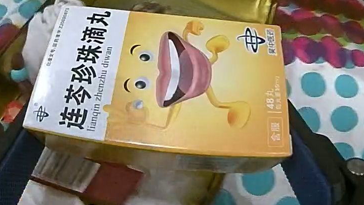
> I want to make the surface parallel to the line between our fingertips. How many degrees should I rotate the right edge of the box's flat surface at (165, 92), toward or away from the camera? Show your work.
Normal (right, down, forward): x=0.09, y=-0.36, z=-0.93
Line between the fingertips: x=1.00, y=-0.01, z=0.08
Result: Turn it 1 degree toward the camera
